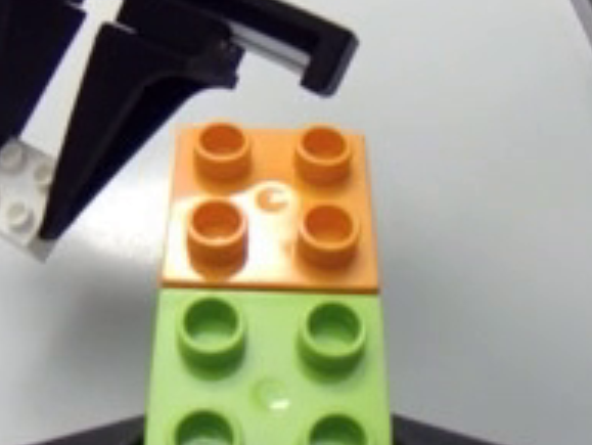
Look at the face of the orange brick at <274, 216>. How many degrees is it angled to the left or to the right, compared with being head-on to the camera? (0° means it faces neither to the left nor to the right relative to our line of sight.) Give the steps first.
Normal (right, down, forward): (0.03, -0.54, -0.84)
Result: 0 degrees
